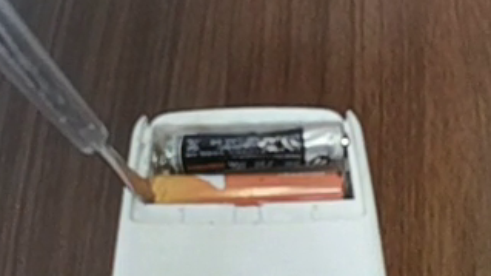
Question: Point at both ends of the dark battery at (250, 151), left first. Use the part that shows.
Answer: (152, 155) and (347, 145)

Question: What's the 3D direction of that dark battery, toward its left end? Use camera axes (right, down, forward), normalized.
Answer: (-1.00, 0.05, 0.06)

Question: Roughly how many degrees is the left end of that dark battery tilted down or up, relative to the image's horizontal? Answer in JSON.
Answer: {"direction": "down", "degrees": 3}

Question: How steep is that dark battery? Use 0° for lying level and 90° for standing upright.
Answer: 22°

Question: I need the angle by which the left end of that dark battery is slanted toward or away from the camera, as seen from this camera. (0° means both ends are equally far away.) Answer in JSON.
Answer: {"direction": "away", "degrees": 3}

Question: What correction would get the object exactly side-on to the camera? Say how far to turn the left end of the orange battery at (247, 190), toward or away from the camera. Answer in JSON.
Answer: {"turn": "toward", "degrees": 1}

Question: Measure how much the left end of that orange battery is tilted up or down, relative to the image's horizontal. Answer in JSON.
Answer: {"direction": "down", "degrees": 2}

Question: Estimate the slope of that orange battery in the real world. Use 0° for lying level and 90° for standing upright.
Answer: 24°

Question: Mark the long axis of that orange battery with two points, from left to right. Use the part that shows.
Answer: (151, 192) and (344, 185)

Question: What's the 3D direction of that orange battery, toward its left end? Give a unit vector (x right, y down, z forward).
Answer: (-1.00, 0.04, 0.02)

